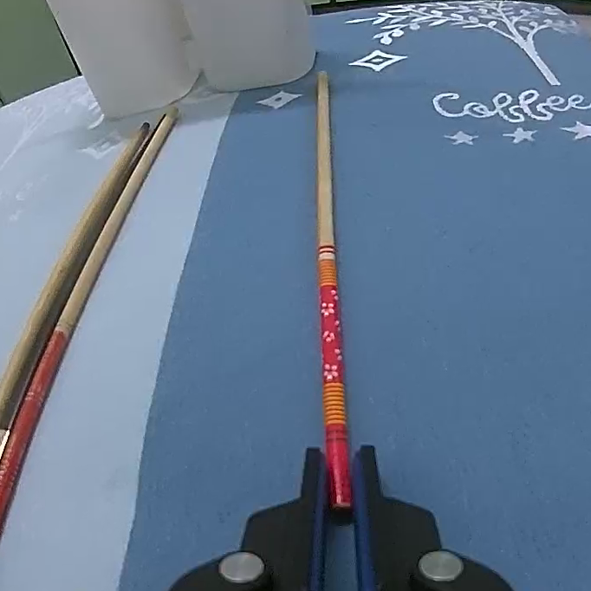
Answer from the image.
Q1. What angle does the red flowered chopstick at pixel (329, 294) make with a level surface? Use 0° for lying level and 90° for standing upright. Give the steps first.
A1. Ends: upper (320, 73); lower (339, 515)
Axis, lower to upper (right, down, forward): [0.01, -0.74, 0.68]
Up: [-0.22, -0.67, -0.71]
Result: 1 deg

